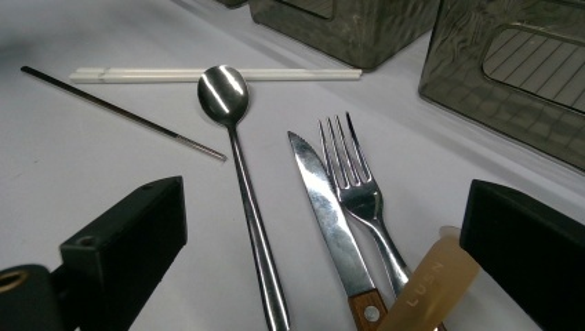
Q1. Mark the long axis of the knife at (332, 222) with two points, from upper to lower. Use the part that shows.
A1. (294, 129) and (375, 329)

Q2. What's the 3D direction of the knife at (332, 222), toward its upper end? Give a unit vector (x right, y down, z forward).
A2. (-0.25, -0.72, 0.64)

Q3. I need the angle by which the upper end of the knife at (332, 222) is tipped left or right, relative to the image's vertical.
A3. Left by 22 degrees

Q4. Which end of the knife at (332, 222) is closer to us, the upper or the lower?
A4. The lower end

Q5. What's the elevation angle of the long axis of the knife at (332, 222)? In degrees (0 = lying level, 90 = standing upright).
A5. 1 degree

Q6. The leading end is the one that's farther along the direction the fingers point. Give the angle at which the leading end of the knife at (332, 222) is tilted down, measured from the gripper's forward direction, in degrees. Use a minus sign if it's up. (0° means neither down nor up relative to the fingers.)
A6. -30

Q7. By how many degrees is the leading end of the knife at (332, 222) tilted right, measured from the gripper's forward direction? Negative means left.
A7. -17

